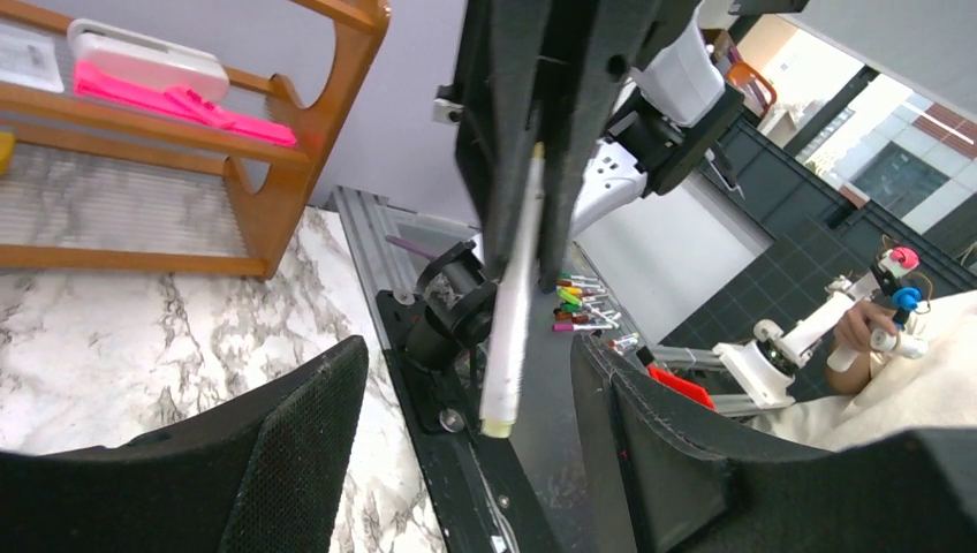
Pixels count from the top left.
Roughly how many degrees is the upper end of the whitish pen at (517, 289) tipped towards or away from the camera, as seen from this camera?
1° towards the camera.
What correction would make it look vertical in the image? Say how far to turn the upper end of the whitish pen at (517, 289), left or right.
Turn it 10° left.
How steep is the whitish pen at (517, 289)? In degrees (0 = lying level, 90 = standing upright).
51°.
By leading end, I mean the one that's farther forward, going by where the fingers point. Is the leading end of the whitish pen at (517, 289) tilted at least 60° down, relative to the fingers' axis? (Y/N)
N
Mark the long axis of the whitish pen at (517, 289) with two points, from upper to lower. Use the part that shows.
(541, 142) and (492, 437)
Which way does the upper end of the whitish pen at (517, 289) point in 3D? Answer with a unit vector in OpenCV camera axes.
x=0.16, y=-0.99, z=-0.01
